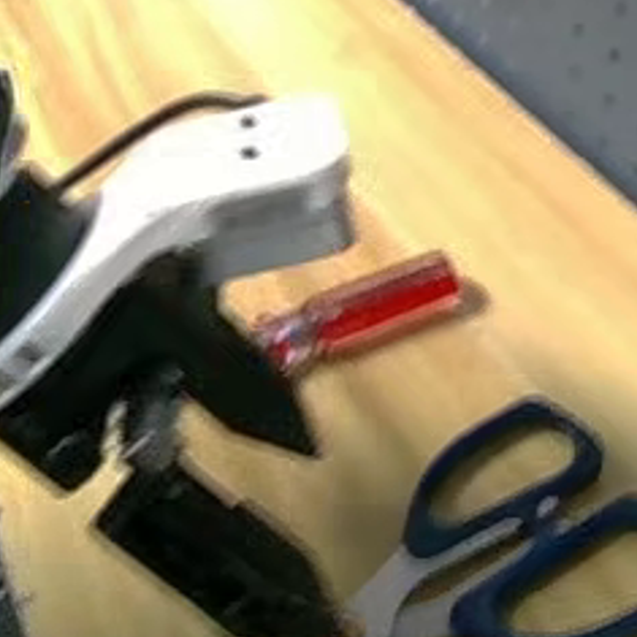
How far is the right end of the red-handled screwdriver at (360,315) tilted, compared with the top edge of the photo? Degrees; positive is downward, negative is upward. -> -21
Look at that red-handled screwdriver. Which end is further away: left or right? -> Right.
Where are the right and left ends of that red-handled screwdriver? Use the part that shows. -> (459,278) and (260,353)
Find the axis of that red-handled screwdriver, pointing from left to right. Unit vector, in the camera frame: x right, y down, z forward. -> (0.92, -0.34, 0.20)
